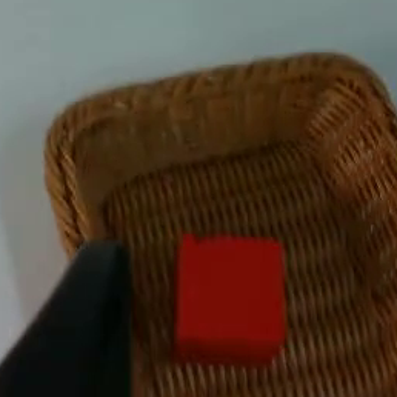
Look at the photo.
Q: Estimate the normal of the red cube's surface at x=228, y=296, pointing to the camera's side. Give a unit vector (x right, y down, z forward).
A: (0.12, -0.33, -0.93)
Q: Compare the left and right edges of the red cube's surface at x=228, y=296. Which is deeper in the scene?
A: Right.
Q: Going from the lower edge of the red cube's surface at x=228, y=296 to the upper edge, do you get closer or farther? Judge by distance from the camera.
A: Farther.
